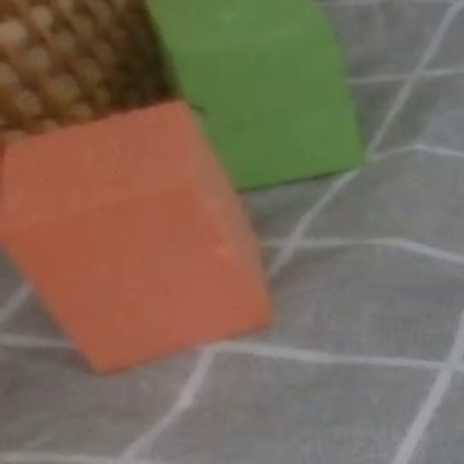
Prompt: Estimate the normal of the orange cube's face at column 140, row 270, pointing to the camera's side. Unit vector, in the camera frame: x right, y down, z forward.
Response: (0.22, 0.53, -0.82)

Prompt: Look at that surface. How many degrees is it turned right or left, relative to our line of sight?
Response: right by 13 degrees

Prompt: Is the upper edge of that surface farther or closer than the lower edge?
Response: closer

